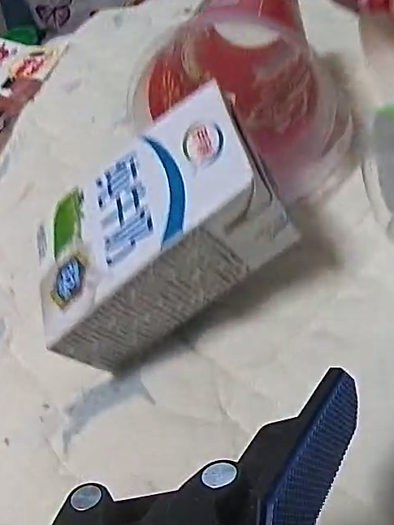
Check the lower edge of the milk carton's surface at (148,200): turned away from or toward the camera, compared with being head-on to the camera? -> toward the camera
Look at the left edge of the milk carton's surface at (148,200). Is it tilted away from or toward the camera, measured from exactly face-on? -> away from the camera
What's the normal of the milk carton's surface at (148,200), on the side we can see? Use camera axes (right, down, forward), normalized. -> (-0.55, -0.37, -0.75)
